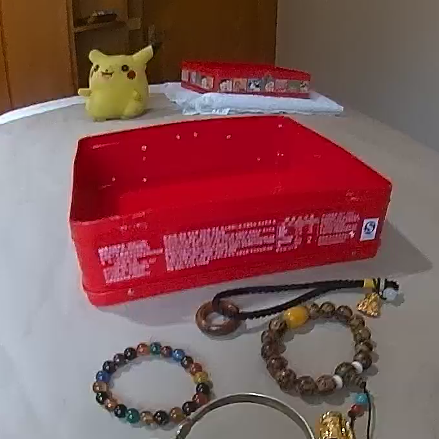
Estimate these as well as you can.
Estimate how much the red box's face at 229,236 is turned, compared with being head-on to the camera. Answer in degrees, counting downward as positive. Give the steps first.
Normal (right, down, forward): [0.28, 0.42, -0.86]
Result: 29

